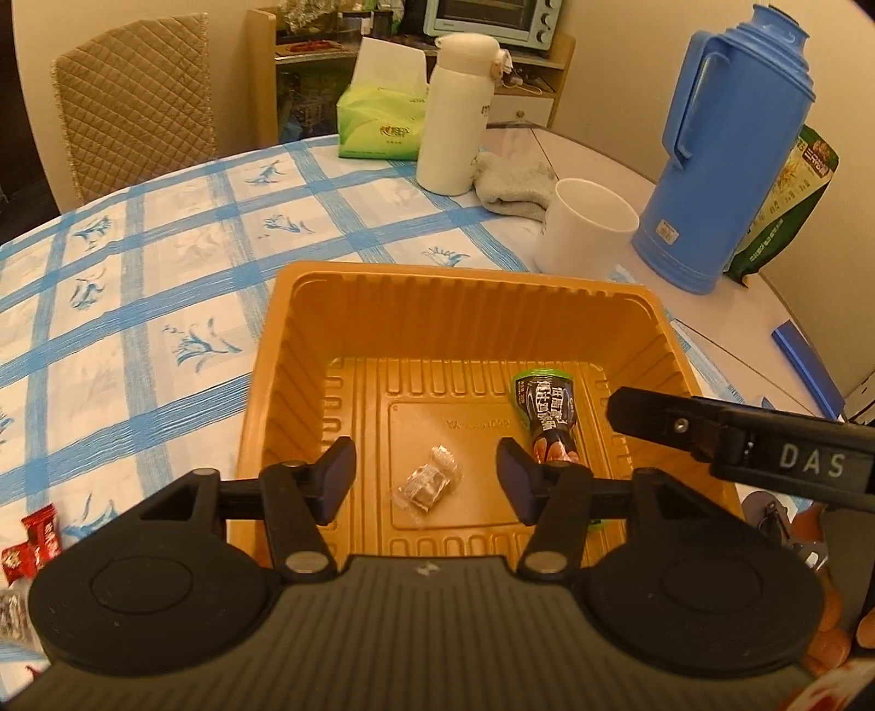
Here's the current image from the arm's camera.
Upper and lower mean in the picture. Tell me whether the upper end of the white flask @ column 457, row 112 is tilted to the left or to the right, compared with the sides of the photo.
right
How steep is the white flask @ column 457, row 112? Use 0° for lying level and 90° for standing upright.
88°
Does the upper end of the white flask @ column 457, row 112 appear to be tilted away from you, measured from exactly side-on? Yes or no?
no
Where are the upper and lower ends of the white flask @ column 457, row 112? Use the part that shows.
column 474, row 33 and column 441, row 194
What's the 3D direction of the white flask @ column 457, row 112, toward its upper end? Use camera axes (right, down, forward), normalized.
[0.17, -0.61, -0.77]
